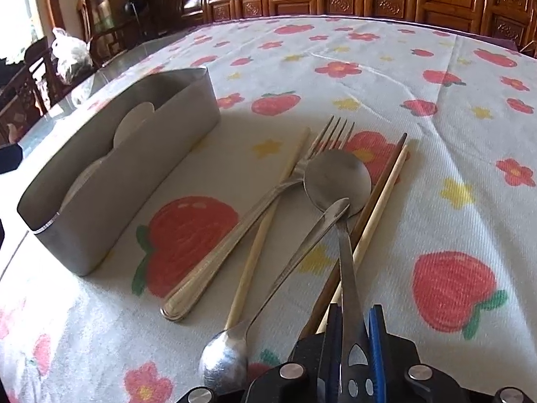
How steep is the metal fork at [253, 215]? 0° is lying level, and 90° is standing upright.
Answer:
0°.
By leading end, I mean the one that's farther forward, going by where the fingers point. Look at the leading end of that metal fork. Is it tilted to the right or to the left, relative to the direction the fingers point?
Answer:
To the right.
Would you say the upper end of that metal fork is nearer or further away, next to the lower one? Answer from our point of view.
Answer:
Further away.
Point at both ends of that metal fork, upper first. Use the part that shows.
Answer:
[351, 119] and [167, 319]
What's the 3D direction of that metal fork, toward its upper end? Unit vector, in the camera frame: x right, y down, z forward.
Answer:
x=0.61, y=-0.64, z=0.46
